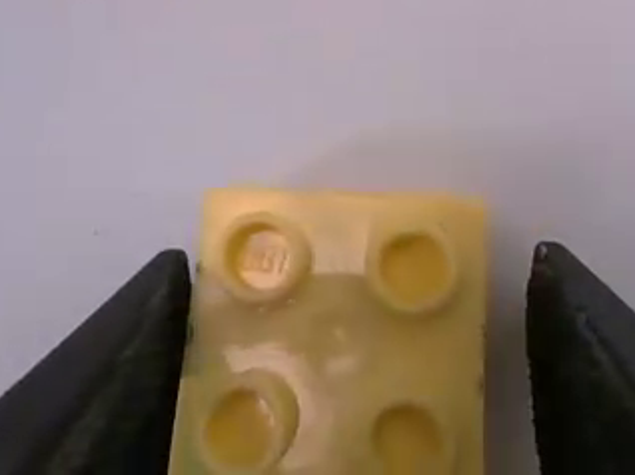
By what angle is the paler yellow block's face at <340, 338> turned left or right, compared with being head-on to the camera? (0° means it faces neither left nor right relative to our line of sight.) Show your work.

Normal (right, down, forward): (-0.08, 0.00, -1.00)
Result: 3 degrees left

